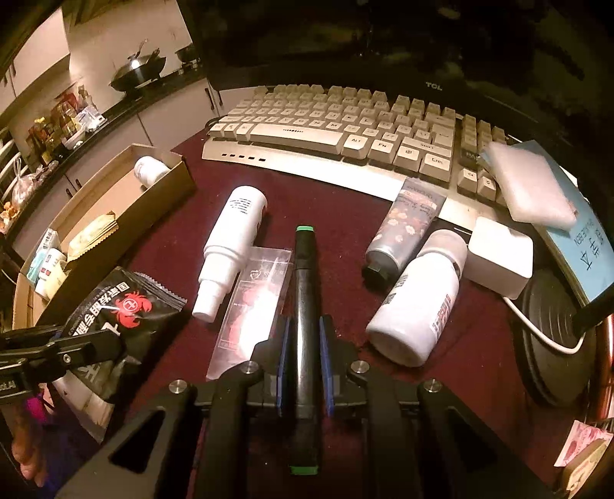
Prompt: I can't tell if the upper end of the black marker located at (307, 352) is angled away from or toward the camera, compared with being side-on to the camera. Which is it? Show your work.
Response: Ends: upper (306, 225); lower (307, 475)
Axis, lower to upper (right, down, forward): (0.00, -0.75, 0.66)
Result: Away.

